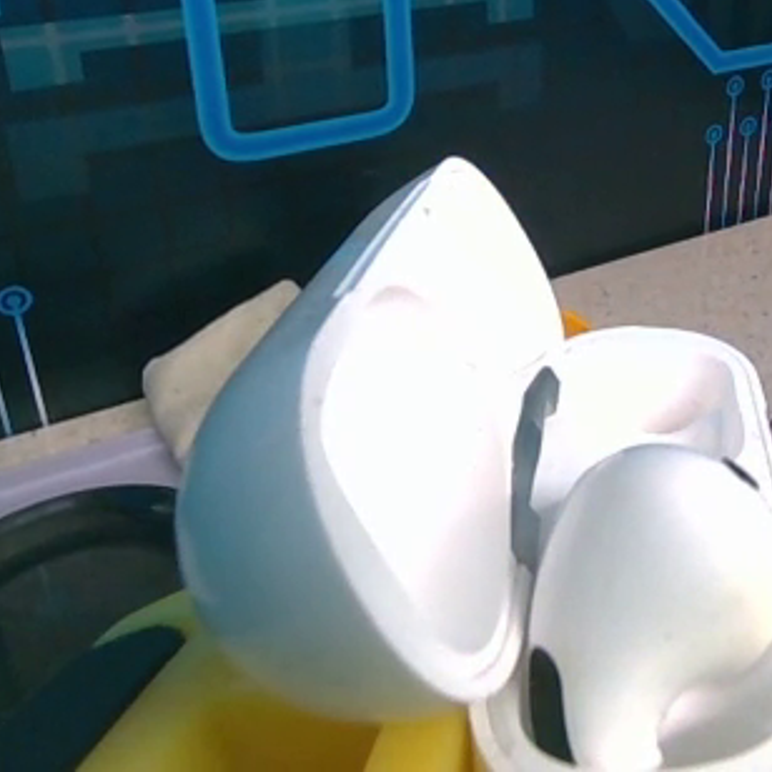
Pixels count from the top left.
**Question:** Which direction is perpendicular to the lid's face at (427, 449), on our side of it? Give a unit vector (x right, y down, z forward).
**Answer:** (0.81, -0.37, -0.46)

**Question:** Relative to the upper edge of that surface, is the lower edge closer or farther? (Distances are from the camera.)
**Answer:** closer

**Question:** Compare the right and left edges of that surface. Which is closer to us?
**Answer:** the left edge

